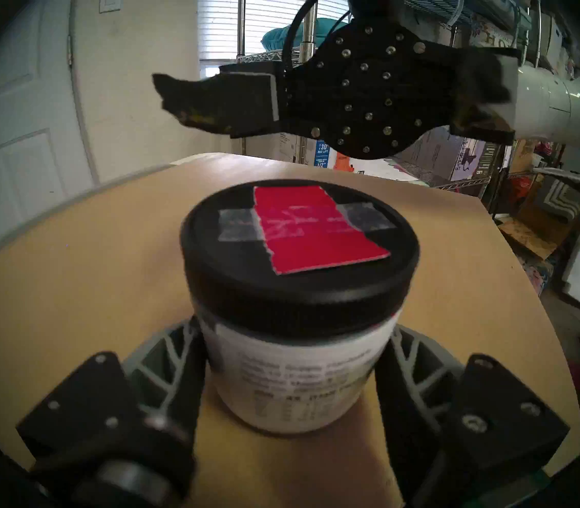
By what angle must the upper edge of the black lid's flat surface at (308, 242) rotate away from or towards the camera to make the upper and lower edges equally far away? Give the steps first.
Normal (right, down, forward): (0.07, -0.76, -0.64)
Result: Turn it 53° towards the camera.
